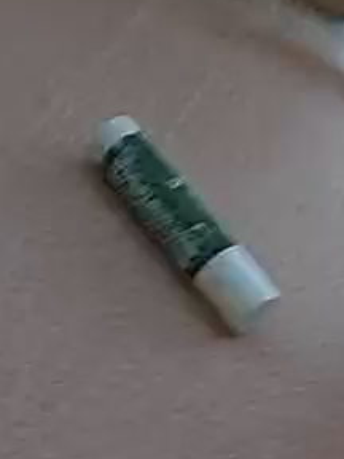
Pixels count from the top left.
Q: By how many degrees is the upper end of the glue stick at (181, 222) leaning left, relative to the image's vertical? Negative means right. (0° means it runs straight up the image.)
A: 39
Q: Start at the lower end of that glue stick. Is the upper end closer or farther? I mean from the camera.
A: Farther.
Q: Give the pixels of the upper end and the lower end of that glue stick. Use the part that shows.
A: (99, 126) and (260, 321)
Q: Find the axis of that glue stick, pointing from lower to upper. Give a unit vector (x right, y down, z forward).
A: x=-0.60, y=-0.72, z=0.34
